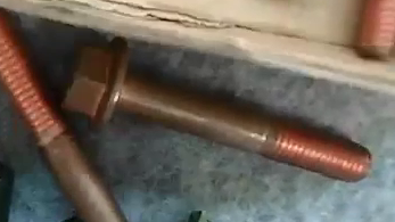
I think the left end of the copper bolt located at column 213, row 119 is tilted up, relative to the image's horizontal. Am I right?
Yes.
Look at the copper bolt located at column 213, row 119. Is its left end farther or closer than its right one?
Closer.
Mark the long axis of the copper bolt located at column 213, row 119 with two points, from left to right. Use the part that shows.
column 73, row 72 and column 369, row 170
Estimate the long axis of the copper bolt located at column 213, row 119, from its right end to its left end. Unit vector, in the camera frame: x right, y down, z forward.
[-0.86, -0.29, -0.42]
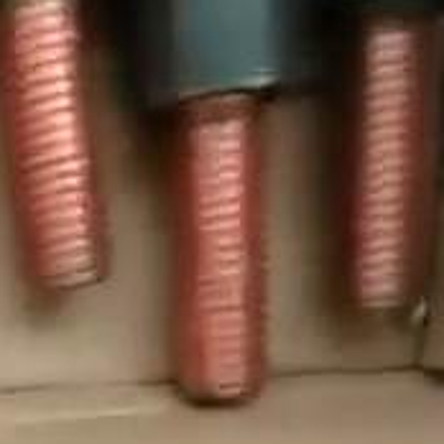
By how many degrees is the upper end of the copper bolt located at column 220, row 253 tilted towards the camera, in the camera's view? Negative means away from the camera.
4
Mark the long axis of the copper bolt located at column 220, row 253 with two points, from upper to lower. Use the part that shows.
column 223, row 95 and column 218, row 404
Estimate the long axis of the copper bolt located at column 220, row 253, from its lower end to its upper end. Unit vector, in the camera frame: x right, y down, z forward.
[-0.03, -1.00, -0.04]
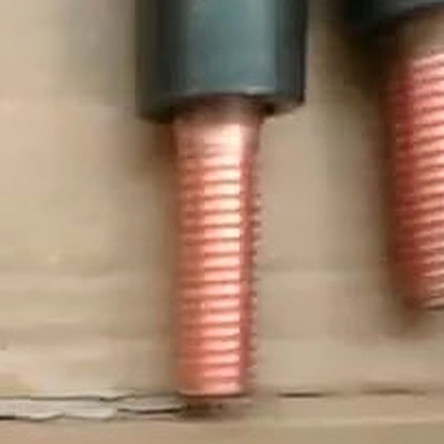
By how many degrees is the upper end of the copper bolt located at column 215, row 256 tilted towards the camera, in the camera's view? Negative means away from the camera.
-1
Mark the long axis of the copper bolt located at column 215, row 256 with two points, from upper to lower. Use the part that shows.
column 218, row 97 and column 211, row 406
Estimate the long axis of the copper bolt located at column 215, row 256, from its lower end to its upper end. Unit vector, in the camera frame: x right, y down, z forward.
[0.00, -1.00, 0.06]
